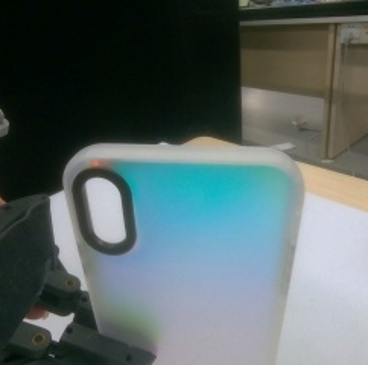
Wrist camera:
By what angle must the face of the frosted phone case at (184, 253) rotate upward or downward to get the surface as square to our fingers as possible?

turn it 11° up

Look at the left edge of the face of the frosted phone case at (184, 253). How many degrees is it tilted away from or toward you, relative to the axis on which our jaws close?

5° away

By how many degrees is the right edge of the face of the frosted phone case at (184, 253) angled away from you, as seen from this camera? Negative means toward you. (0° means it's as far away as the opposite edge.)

-6

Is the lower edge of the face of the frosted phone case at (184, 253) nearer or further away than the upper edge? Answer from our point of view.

further away

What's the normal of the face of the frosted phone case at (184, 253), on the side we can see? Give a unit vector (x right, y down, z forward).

x=-0.08, y=0.48, z=-0.87

